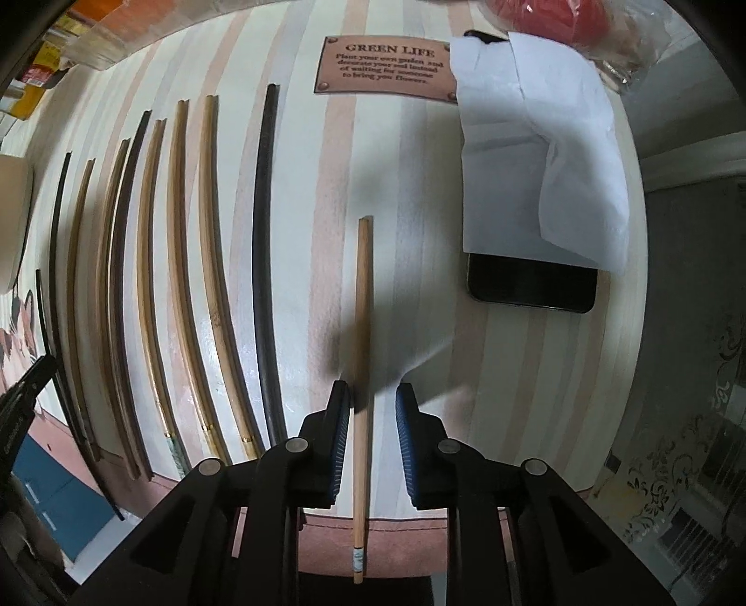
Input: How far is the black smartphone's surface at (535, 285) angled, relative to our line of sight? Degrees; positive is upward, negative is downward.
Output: -6
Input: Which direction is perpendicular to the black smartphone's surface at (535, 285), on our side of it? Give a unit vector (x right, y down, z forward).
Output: x=0.02, y=0.14, z=-0.99
